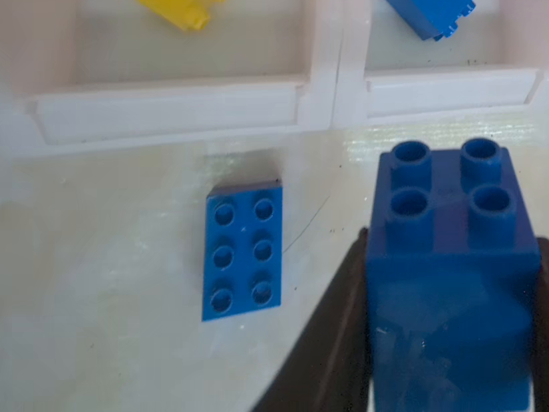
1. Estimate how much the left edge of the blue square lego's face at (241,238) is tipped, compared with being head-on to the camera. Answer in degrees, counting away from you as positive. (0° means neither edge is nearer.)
4
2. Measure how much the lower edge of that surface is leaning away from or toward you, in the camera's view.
13° away
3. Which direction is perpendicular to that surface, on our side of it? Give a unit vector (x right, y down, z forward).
(-0.01, 0.18, -0.98)
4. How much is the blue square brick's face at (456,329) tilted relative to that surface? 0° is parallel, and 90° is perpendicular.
26°
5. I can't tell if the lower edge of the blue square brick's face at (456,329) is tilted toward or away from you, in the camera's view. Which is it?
away
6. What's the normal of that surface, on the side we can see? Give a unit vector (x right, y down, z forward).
(-0.26, 0.52, -0.81)
